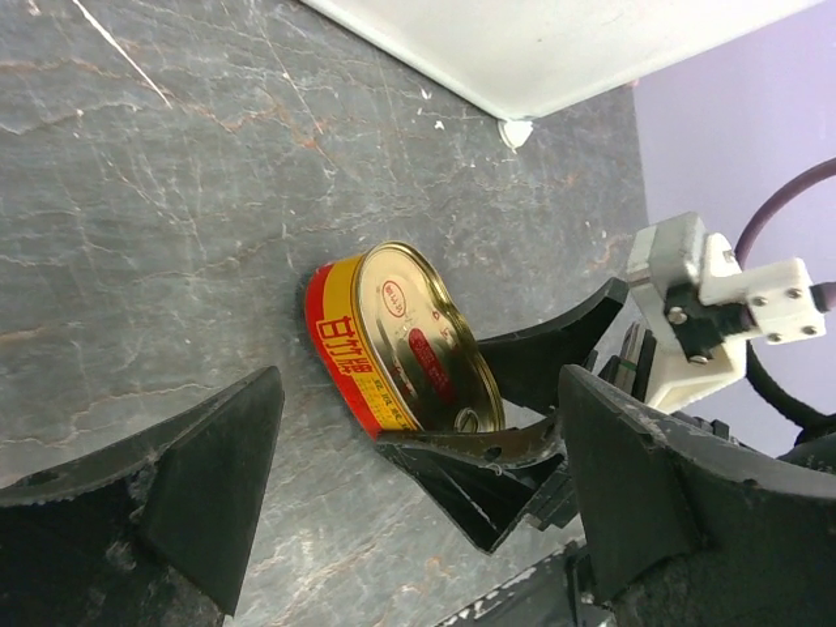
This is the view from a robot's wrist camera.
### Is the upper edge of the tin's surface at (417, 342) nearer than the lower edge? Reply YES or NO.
NO

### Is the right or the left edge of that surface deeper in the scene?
the right edge

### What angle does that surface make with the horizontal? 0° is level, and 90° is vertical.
3°

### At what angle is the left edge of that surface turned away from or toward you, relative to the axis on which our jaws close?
toward me by 49°

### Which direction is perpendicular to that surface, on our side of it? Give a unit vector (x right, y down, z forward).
(0.75, -0.18, -0.64)

